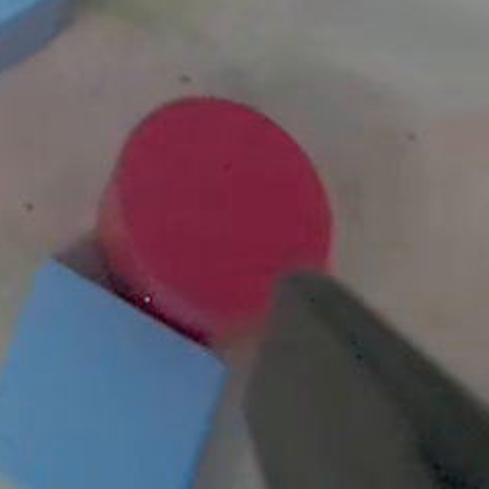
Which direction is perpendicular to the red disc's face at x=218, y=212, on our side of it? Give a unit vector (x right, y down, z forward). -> [0.22, -0.20, -0.96]
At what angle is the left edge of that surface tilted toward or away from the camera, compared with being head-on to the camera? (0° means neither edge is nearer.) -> 12 degrees toward
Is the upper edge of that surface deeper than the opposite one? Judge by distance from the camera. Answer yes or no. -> yes
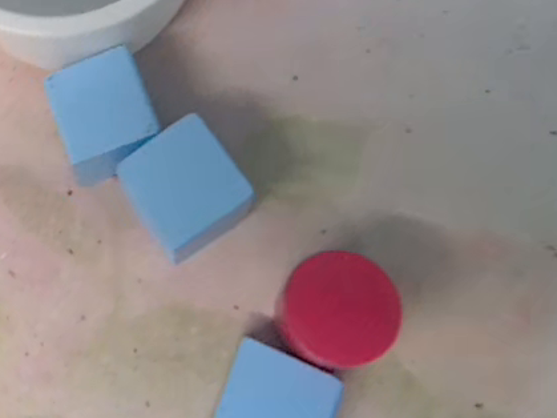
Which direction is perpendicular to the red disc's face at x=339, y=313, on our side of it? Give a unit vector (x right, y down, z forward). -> [0.11, -0.19, -0.98]
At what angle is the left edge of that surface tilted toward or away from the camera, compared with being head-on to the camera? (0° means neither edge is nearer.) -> 9 degrees toward
